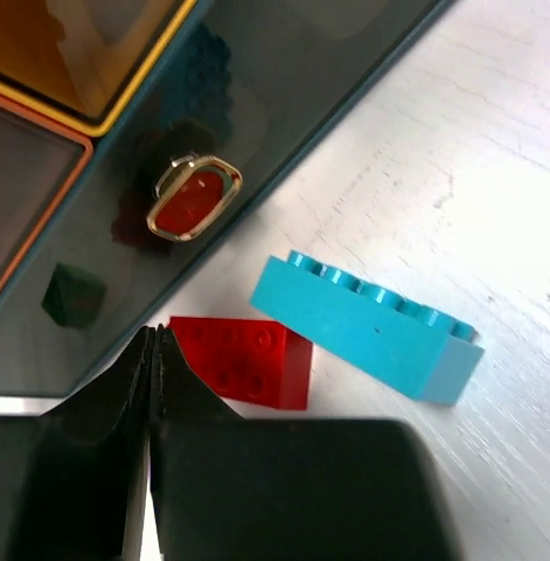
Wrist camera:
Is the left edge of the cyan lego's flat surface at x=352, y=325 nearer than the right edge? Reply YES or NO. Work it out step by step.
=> Normal (right, down, forward): [-0.56, -0.23, -0.80]
Result: NO
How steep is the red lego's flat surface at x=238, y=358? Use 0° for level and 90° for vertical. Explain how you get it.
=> Normal (right, down, forward): [-0.57, -0.16, -0.80]
Up: [-0.57, -0.21, -0.79]
Result: 3°
